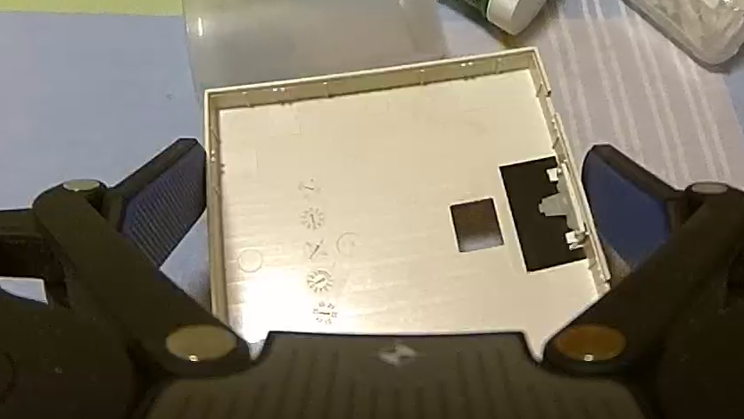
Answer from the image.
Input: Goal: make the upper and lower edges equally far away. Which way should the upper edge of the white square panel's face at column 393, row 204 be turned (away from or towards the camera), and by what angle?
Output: Turn it towards the camera by 19 degrees.
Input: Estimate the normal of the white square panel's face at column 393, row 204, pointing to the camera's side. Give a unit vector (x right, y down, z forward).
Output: [-0.08, -0.31, -0.95]
